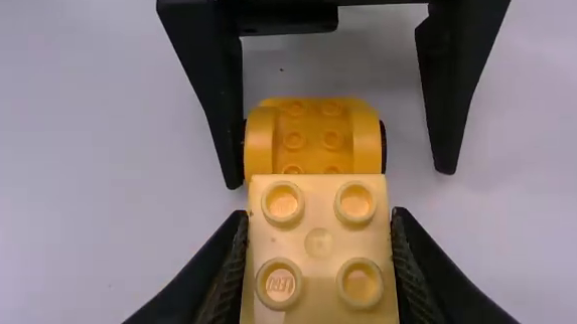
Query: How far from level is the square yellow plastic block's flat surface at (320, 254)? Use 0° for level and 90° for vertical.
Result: 6°.
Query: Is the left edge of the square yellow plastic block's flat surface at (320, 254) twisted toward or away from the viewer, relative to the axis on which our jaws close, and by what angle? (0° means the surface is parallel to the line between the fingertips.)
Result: Away by 1°.
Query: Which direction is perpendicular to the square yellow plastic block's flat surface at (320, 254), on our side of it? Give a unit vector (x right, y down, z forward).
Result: (-0.09, -0.31, -0.95)
